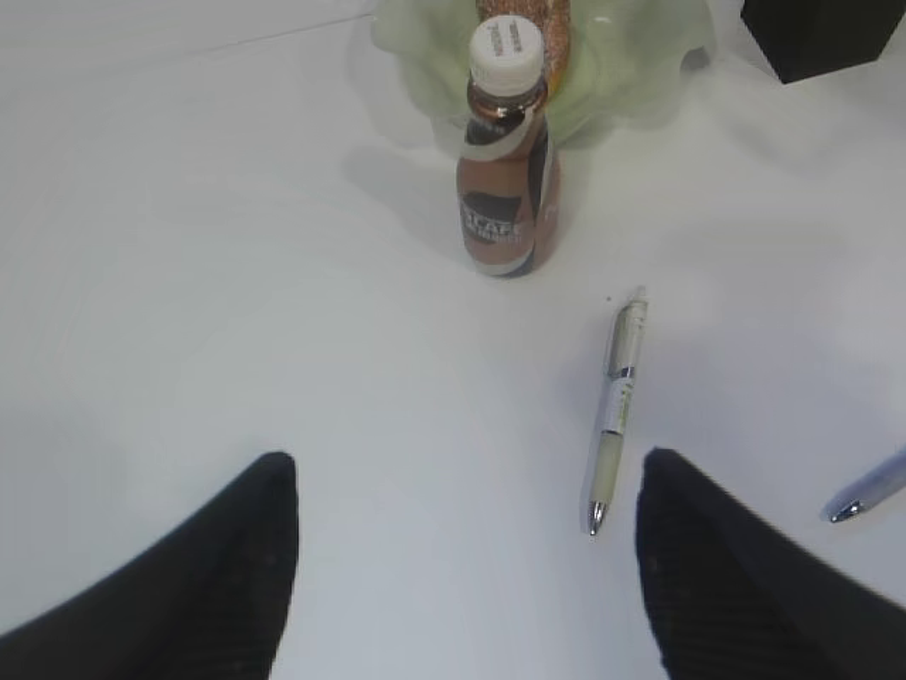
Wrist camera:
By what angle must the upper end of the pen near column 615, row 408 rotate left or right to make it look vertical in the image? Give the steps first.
Ends: upper column 634, row 285; lower column 595, row 535
Result: turn it left by 9°
